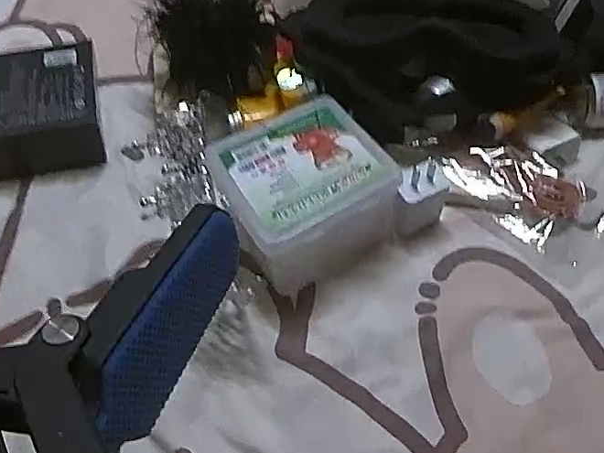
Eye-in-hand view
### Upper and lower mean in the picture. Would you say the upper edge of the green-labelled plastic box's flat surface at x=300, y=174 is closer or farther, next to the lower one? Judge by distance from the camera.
Farther

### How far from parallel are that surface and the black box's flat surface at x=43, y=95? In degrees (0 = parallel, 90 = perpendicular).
8°

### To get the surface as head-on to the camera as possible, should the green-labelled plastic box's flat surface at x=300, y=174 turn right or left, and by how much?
Turn it 5° right

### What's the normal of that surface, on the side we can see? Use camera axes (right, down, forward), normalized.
x=-0.07, y=-0.55, z=-0.83

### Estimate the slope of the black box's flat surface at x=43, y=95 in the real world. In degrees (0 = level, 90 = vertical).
7°

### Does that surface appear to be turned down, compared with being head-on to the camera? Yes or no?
No

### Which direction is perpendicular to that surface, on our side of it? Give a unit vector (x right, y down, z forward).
x=0.06, y=-0.55, z=-0.83

